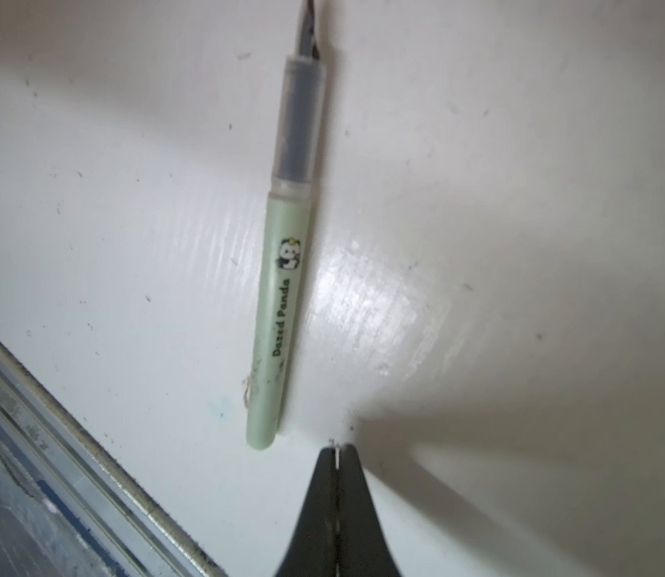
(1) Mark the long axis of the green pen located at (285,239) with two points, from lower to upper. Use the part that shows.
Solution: (259,449) and (315,1)
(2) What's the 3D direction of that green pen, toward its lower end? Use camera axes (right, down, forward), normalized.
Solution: x=-0.17, y=0.92, z=0.35
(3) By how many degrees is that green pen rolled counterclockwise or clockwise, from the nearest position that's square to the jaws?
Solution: 10 degrees clockwise
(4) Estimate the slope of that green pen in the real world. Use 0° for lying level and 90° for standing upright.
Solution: 0 degrees
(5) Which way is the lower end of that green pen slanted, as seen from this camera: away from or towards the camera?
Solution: away from the camera
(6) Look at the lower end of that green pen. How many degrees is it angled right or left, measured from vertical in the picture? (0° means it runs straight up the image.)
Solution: 7 degrees left
